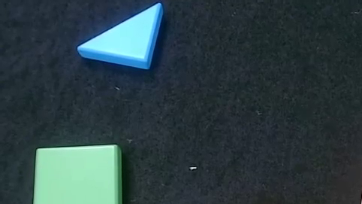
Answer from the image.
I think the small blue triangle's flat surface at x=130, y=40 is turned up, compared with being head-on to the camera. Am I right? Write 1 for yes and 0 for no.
1
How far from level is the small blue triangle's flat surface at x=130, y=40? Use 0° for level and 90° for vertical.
3°.
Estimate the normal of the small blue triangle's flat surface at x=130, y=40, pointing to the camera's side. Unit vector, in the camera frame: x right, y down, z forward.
x=-0.07, y=-0.47, z=-0.88
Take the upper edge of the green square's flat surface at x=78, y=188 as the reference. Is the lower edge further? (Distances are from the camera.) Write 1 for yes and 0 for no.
0
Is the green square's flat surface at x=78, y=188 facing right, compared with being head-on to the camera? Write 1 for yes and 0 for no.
0
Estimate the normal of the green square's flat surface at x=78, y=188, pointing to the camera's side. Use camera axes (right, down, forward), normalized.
x=-0.08, y=-0.43, z=-0.90
